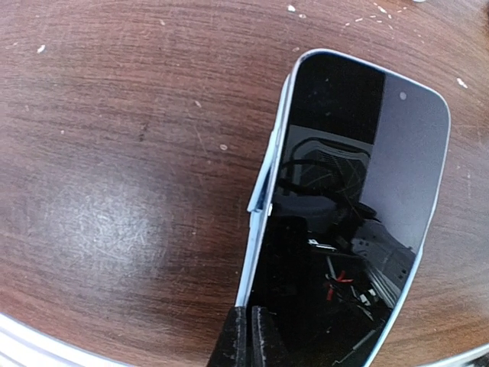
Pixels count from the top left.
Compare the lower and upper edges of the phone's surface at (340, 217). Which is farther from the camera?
the lower edge
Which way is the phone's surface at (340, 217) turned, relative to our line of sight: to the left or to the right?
right
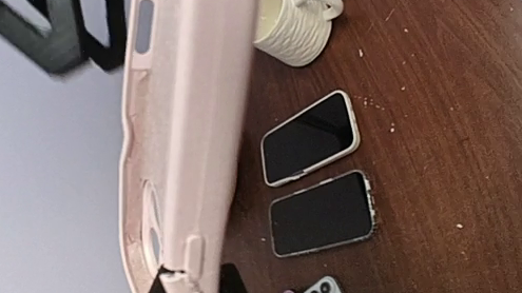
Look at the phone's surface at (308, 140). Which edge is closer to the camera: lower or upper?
the lower edge
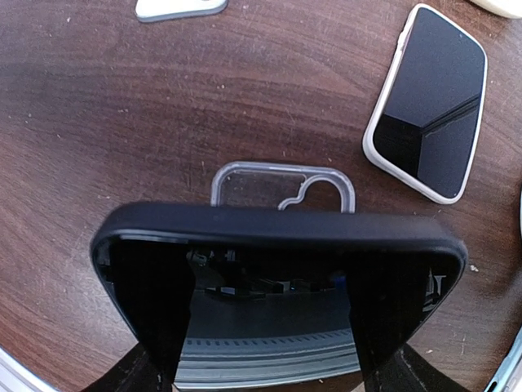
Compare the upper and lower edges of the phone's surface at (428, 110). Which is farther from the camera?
the upper edge
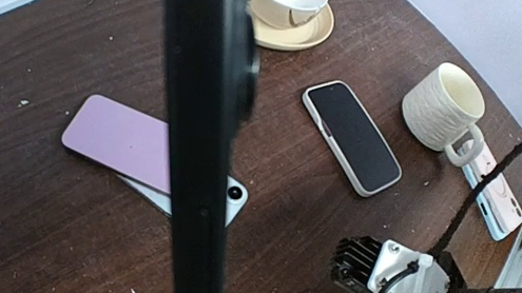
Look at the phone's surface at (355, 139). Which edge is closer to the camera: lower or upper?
the lower edge
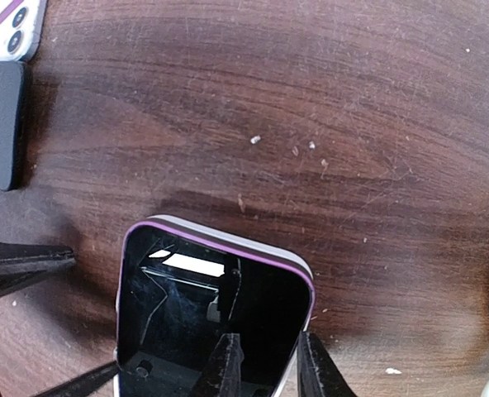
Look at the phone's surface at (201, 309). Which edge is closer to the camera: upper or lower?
the upper edge
